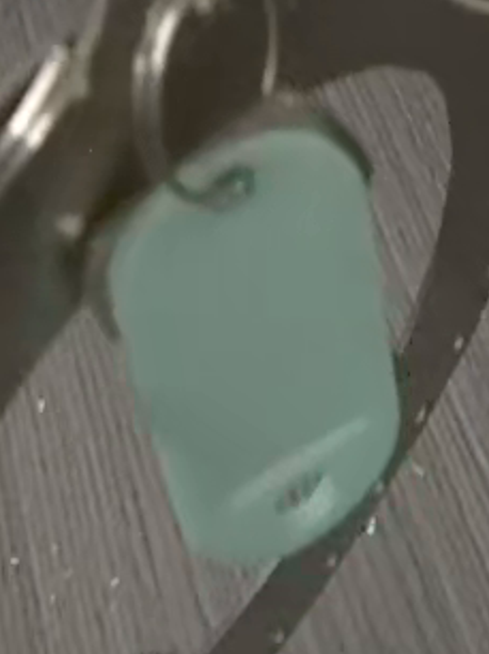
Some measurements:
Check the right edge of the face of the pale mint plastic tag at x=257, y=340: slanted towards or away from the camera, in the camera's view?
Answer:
Away.
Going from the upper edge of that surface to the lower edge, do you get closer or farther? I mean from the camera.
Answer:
Farther.
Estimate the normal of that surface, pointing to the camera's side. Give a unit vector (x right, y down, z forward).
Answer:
x=0.39, y=0.52, z=-0.76
